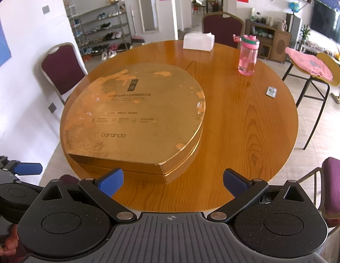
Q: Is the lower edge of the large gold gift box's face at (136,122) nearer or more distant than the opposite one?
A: nearer
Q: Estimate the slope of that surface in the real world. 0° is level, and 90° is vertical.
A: 4 deg
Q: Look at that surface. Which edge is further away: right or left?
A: the left edge
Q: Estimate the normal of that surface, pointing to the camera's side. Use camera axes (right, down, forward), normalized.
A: x=-0.11, y=-0.57, z=-0.82
